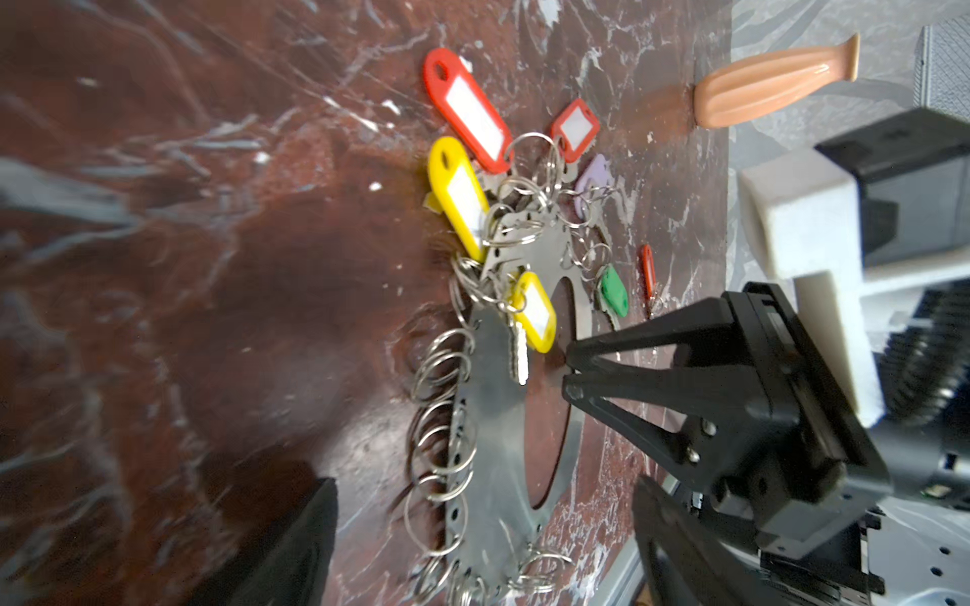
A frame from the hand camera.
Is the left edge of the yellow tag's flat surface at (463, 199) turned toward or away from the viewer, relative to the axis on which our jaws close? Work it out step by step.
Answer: Normal (right, down, forward): (0.82, 0.06, -0.57)
Line between the fingertips: (1.00, 0.00, 0.02)
Result: Toward the viewer
